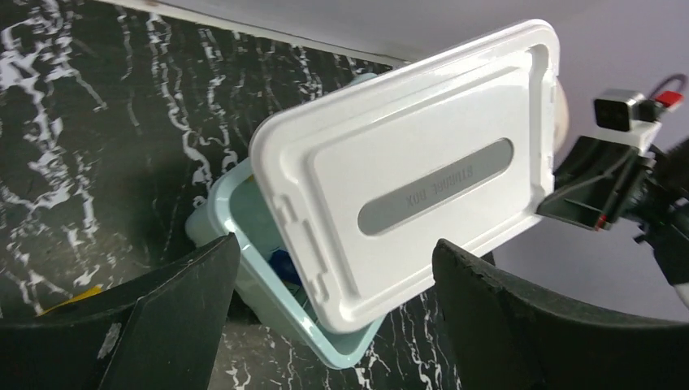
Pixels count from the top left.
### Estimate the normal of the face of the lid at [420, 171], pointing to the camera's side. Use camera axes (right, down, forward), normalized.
(0.40, 0.33, -0.85)

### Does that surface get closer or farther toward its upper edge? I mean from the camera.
closer

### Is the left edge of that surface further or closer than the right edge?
closer

